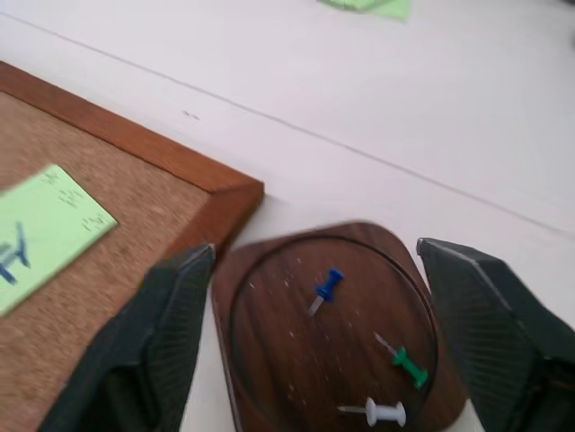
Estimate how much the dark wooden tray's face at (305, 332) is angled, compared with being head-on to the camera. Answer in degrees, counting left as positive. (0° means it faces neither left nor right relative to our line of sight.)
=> -8
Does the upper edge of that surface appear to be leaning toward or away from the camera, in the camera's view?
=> Away.
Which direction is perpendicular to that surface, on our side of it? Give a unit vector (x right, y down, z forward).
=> (0.09, -0.51, -0.86)
